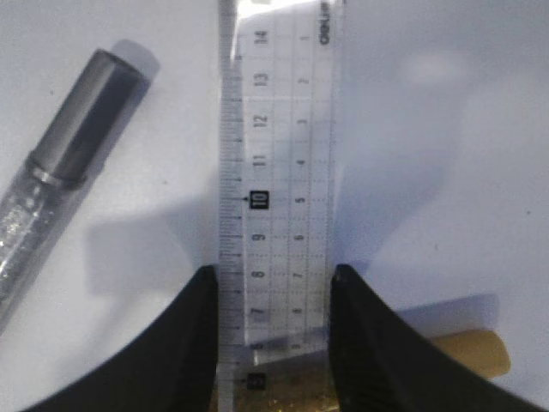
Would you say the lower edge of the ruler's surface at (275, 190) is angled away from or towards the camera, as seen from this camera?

away from the camera

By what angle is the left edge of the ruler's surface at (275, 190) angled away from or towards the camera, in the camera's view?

towards the camera by 3°

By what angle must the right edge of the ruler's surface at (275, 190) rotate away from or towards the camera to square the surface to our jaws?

turn it towards the camera by 1°

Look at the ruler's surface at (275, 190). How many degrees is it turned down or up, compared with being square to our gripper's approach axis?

up by 12°

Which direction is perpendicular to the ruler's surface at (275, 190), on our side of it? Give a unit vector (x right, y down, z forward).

x=0.05, y=0.25, z=-0.97

